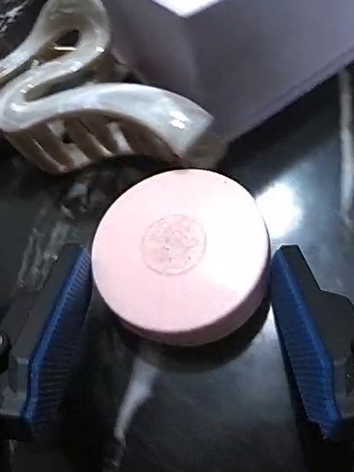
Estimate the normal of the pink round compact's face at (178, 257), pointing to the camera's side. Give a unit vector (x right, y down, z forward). [-0.18, -0.39, -0.91]
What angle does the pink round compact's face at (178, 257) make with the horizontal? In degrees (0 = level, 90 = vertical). 4°
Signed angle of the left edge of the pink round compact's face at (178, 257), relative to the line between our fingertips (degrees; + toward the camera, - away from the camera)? -10
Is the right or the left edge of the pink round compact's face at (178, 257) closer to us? right
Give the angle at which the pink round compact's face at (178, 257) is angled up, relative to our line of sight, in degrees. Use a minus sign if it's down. 20
